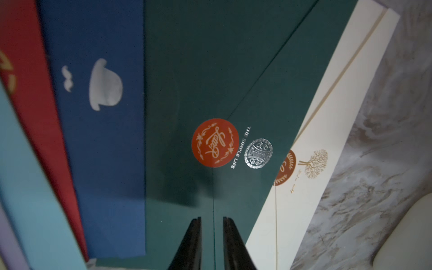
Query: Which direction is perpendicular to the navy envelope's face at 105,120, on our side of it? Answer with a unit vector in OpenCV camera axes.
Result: x=0.25, y=0.29, z=-0.92
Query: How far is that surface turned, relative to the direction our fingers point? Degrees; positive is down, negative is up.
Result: -8
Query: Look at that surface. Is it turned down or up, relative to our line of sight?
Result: Down.
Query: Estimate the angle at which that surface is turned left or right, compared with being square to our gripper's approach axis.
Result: Right by 14°.
